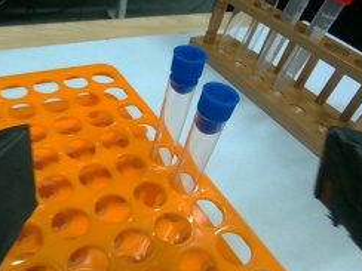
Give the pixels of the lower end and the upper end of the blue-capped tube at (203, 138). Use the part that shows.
(180, 191) and (227, 85)
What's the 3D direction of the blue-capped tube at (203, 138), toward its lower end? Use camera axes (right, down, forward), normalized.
[-0.23, 0.65, 0.72]
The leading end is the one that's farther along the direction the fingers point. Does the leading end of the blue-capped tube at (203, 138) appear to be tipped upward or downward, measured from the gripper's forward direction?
Down.
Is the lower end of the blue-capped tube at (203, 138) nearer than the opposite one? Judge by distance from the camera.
No.
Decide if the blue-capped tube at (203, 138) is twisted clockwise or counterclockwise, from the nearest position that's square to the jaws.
CW.
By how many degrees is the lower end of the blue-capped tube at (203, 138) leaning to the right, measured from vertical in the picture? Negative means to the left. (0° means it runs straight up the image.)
-24
